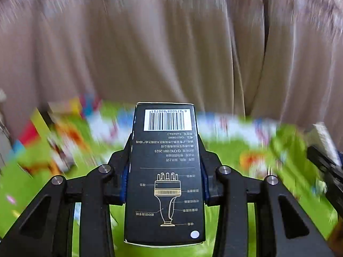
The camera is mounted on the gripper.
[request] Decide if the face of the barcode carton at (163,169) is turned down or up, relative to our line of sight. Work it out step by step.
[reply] Normal (right, down, forward): [0.03, -0.52, -0.85]
Result: Up
